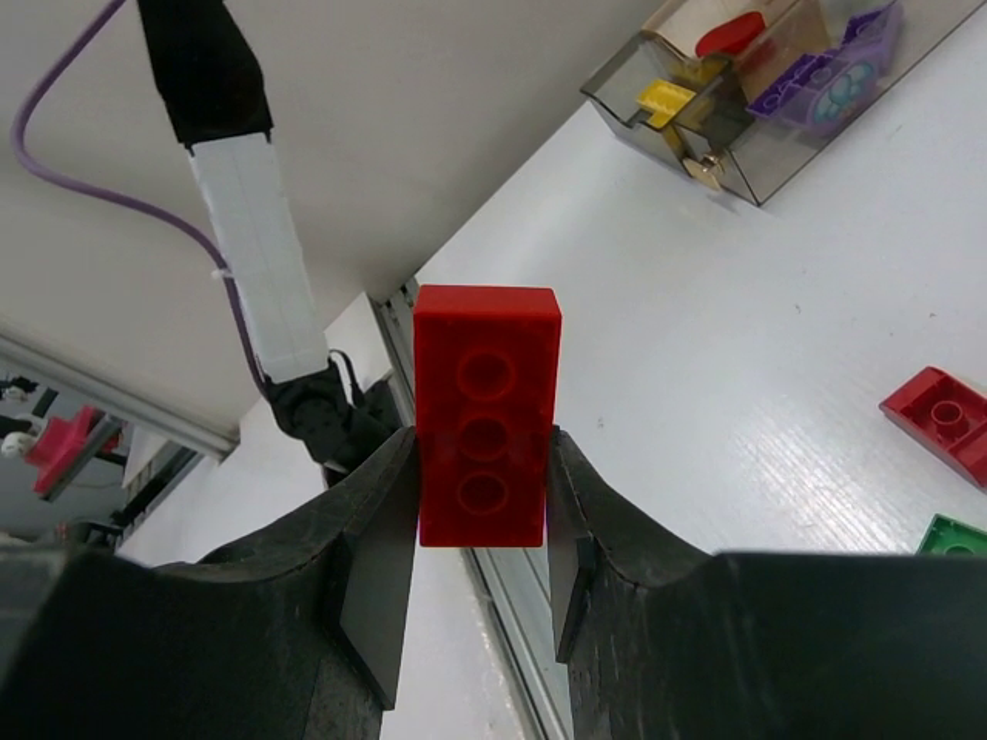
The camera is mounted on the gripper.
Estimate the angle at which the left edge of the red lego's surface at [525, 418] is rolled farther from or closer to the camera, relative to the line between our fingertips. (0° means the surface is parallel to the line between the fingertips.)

4 degrees closer

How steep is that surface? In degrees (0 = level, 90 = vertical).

69 degrees

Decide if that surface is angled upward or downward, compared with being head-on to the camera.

down

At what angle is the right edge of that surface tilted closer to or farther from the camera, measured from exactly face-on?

5 degrees farther

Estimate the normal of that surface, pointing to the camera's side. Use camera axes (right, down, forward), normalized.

x=0.03, y=0.39, z=-0.92

